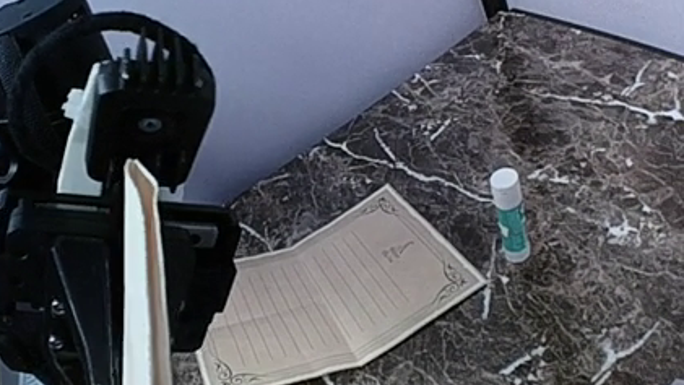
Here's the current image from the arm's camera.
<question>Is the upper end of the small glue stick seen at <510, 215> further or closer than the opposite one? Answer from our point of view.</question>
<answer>closer</answer>
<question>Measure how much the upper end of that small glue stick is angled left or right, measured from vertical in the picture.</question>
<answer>left by 10°</answer>
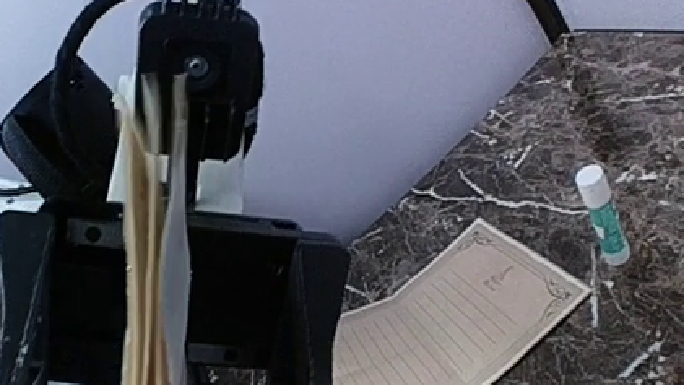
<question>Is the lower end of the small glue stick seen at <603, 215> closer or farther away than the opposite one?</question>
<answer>farther away</answer>
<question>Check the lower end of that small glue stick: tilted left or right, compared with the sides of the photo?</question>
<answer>right</answer>
